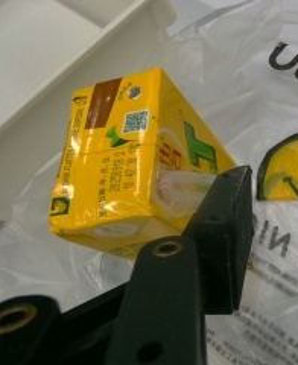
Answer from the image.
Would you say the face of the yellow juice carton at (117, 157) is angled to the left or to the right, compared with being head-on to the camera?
Left.
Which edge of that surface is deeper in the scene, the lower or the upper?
Upper.
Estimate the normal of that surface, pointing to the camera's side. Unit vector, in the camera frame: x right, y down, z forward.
[-0.51, -0.40, -0.76]
